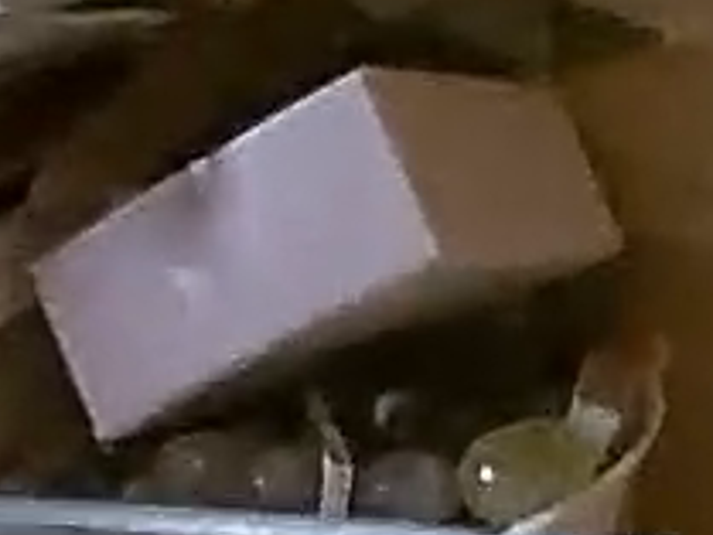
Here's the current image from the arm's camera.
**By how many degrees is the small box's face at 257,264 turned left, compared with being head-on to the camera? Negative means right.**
31

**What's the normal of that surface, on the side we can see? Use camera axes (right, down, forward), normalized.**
(-0.48, 0.08, -0.88)

